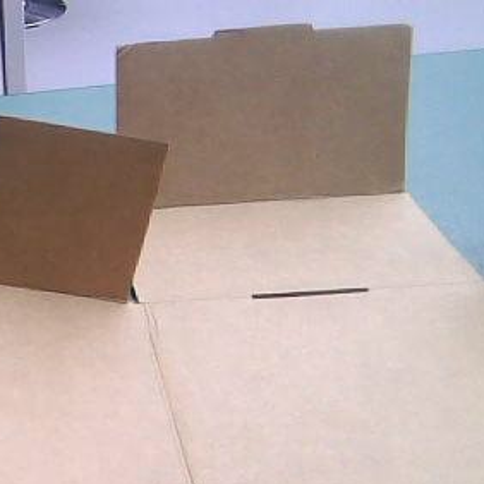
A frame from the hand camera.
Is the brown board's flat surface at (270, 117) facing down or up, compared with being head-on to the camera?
Down.

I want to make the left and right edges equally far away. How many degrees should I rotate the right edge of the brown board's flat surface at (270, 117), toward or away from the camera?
Turn it 21 deg toward the camera.

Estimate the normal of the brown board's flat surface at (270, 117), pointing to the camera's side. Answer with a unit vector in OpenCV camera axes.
x=0.32, y=0.34, z=-0.88

